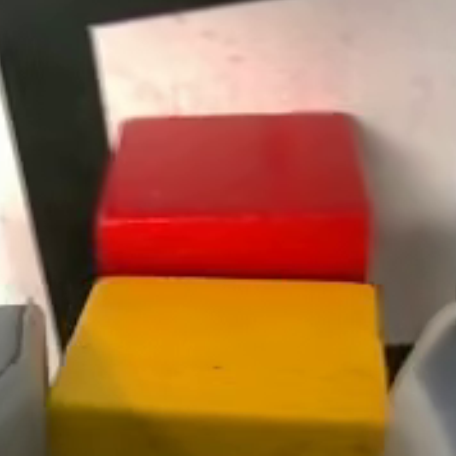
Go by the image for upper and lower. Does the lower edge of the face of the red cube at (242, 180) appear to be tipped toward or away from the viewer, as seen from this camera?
toward
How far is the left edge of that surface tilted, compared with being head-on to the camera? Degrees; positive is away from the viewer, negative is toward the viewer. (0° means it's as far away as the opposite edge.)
0
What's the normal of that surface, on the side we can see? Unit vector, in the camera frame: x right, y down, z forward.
(0.00, -0.88, -0.48)
